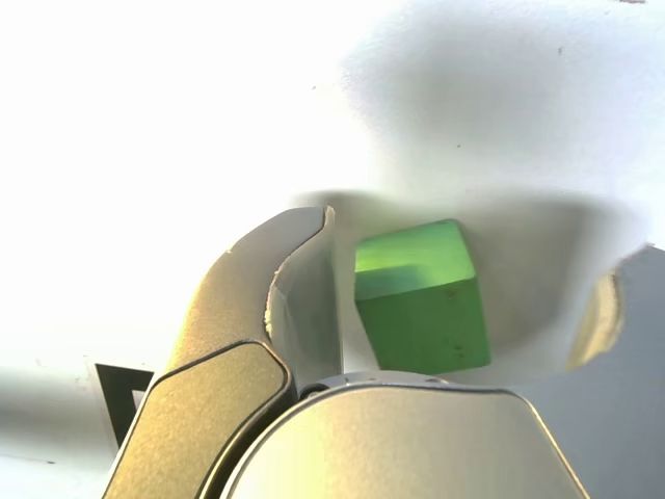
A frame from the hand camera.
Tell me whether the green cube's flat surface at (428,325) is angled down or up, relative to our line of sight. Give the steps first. Normal (right, down, forward): [-0.07, 0.47, -0.88]
Result: Down
